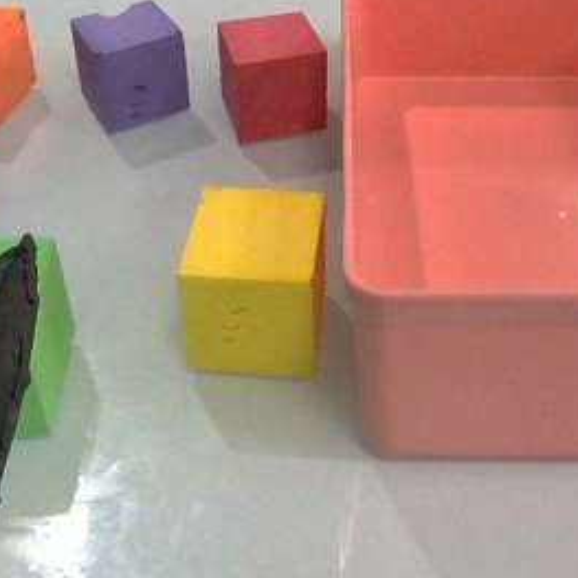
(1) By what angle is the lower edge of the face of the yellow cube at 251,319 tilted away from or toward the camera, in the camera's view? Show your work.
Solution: Normal (right, down, forward): (-0.12, 0.72, -0.68)
Result: 49 deg away
